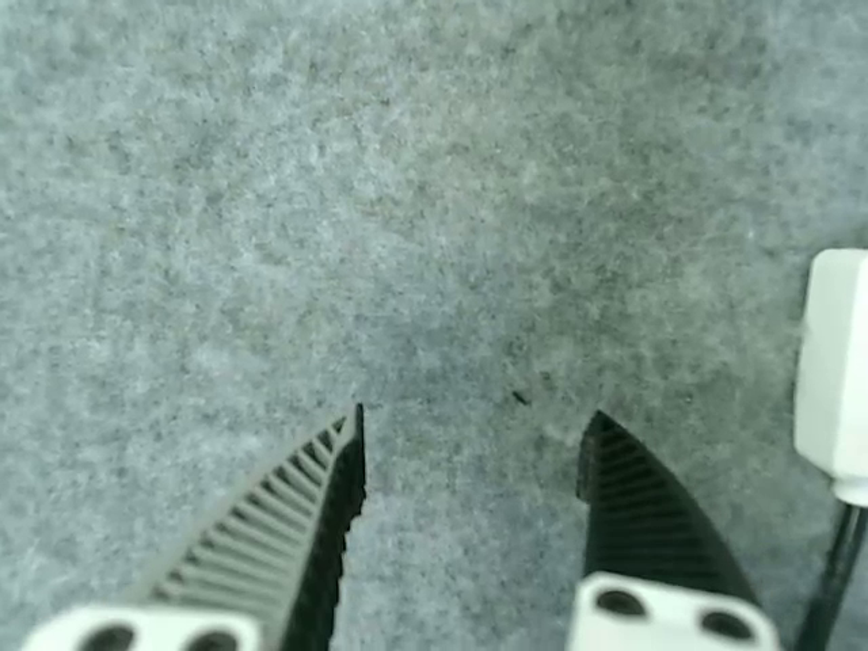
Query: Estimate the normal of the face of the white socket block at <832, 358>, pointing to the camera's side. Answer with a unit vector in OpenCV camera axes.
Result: x=-0.99, y=-0.11, z=-0.05
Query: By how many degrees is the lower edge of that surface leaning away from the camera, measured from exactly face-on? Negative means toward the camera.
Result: -10
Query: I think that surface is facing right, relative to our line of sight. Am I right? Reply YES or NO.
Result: NO
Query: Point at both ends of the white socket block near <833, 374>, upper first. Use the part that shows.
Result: <831, 250> and <834, 502>
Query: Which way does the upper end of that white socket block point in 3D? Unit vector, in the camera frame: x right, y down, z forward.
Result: x=0.08, y=-0.99, z=0.15
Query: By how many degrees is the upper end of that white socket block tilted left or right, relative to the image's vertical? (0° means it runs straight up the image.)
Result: Left by 1 degree.
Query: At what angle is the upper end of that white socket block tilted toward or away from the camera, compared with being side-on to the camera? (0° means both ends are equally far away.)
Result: Away by 6 degrees.
